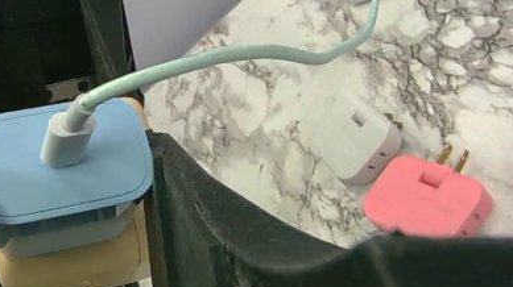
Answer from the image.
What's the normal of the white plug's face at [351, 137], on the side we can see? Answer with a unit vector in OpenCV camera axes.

x=-0.74, y=-0.33, z=-0.59

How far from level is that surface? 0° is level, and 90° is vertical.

15°

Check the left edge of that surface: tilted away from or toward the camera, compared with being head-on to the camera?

Away

